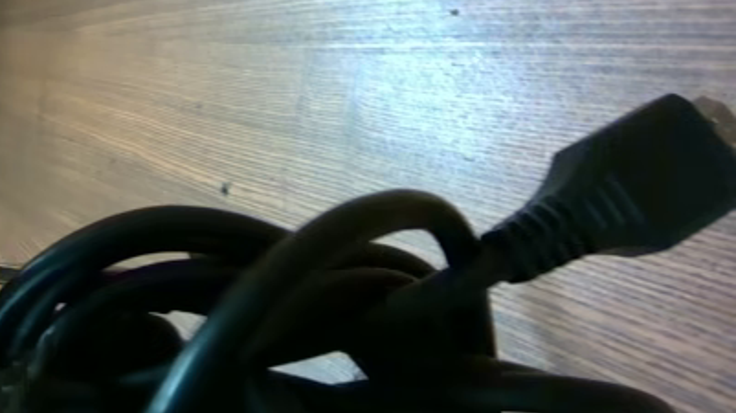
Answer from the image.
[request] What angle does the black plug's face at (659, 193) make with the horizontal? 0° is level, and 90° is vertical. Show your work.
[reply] Normal (right, down, forward): x=0.10, y=-0.10, z=-0.99
Up: x=-0.59, y=-0.01, z=-0.81
Result: 42°
